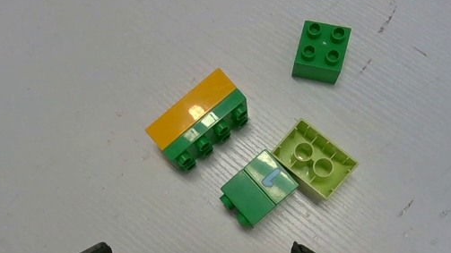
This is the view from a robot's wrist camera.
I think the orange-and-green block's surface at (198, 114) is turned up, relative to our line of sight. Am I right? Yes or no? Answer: yes
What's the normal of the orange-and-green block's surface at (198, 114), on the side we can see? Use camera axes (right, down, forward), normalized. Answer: (-0.08, -0.31, -0.95)
